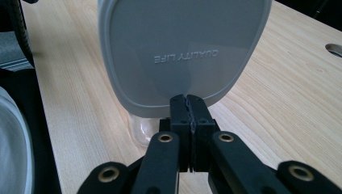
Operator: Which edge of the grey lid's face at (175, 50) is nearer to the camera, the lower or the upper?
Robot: upper
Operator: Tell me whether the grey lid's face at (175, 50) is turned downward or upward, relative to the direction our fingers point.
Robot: down
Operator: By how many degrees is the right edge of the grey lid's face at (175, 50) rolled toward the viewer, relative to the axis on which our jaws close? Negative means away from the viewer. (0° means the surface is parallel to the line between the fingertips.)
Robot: -18
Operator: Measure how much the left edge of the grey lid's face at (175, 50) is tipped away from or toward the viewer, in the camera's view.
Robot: 22° toward
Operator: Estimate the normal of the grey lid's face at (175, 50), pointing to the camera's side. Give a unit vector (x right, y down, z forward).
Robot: (0.32, 0.66, -0.68)
